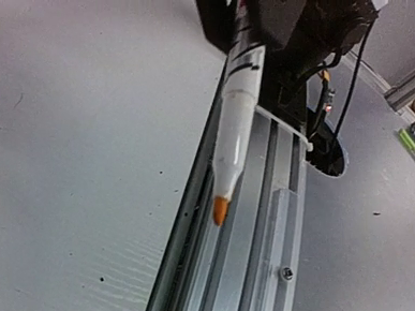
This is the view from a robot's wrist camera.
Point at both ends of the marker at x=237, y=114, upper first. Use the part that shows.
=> x=250, y=1 and x=219, y=225
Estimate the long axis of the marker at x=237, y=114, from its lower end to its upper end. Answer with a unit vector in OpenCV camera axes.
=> x=0.16, y=-0.94, z=0.31
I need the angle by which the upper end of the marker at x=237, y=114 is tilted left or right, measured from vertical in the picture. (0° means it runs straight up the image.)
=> 8 deg right.
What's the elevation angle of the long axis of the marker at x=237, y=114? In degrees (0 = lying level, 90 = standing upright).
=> 21 deg.
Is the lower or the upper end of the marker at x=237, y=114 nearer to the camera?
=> The lower end.
